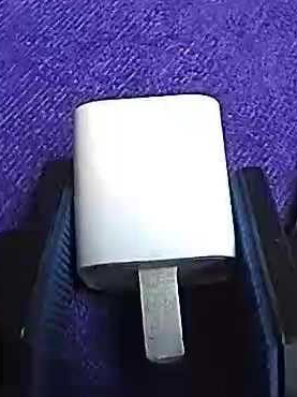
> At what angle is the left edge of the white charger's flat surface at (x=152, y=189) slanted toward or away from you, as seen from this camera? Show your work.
Normal (right, down, forward): [0.01, -0.34, -0.94]
Result: toward by 1 degree
